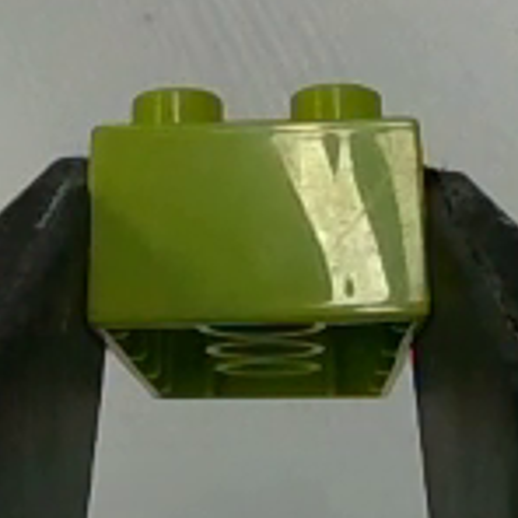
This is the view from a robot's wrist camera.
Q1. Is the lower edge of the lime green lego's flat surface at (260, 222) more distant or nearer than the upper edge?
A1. nearer

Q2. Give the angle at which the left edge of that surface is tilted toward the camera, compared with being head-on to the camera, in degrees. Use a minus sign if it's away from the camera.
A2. -3

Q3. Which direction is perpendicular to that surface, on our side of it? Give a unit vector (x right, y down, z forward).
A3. [-0.05, -0.17, -0.98]

